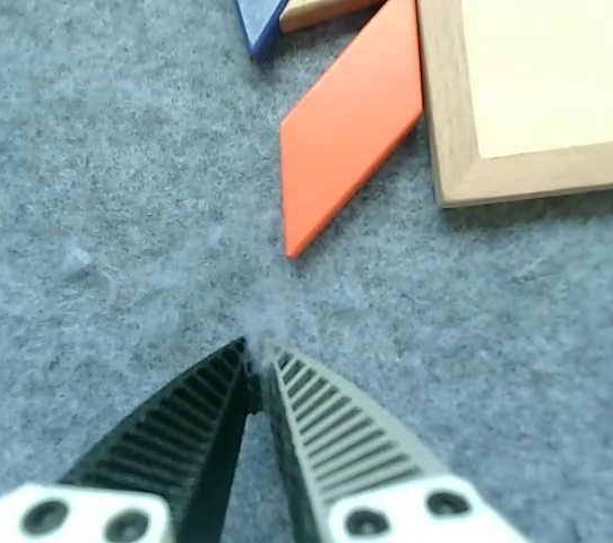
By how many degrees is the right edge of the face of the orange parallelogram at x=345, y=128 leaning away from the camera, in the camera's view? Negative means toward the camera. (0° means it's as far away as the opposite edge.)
-1

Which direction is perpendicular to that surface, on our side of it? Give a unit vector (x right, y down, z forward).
(-0.09, -0.07, -0.99)

